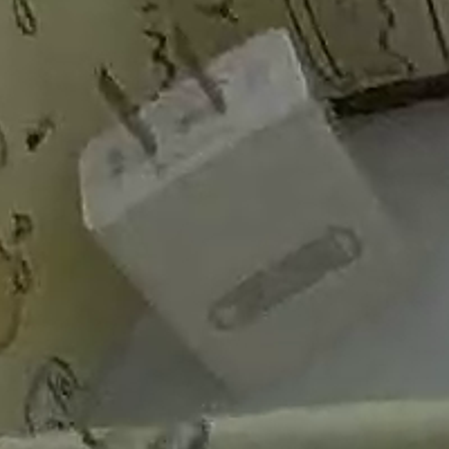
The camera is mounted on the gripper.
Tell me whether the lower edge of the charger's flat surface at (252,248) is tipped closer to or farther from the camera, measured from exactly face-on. Farther from the camera.
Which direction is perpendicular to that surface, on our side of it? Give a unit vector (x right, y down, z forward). [0.17, 0.54, -0.82]
